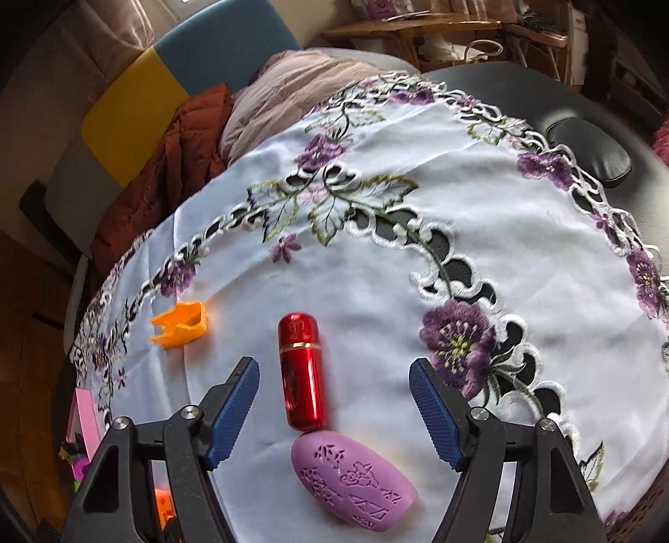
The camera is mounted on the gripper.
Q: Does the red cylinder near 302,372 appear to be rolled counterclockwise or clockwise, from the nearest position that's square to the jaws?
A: CCW
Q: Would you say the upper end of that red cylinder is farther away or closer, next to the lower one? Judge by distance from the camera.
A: Farther away
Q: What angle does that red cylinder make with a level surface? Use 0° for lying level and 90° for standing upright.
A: 1 degree
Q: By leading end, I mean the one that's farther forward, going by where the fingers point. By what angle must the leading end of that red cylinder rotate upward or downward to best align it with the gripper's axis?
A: Turn it down by 48 degrees
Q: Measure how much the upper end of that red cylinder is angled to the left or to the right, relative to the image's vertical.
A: Left by 5 degrees
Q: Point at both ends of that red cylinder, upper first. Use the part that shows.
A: 297,313 and 307,431
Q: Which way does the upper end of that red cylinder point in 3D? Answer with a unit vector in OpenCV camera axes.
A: (-0.11, -0.84, 0.52)
